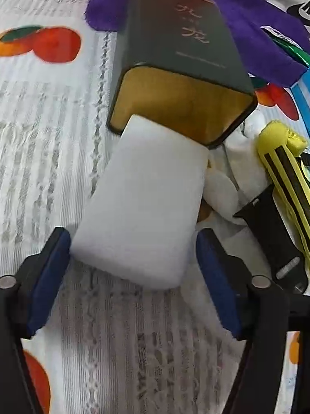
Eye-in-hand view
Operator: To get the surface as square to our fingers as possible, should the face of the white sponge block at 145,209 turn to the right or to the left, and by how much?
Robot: Turn it to the left by 11 degrees.
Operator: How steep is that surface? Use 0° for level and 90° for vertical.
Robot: 6 degrees.
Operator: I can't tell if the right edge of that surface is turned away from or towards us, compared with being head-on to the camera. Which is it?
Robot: Away from us.
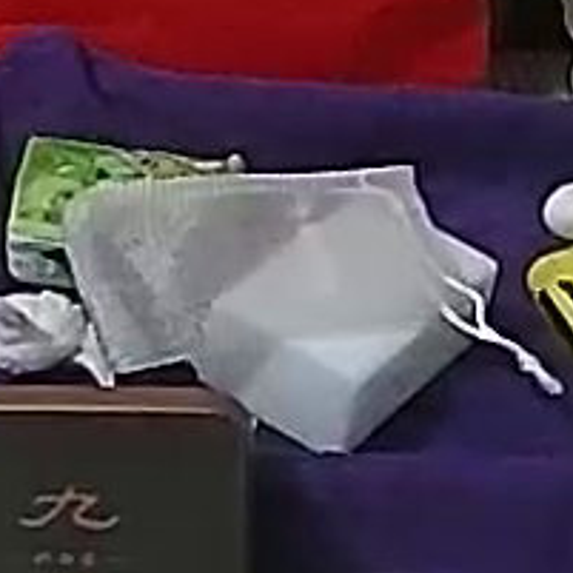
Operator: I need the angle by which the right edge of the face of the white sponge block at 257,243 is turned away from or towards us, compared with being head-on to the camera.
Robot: Away from us by 3 degrees.
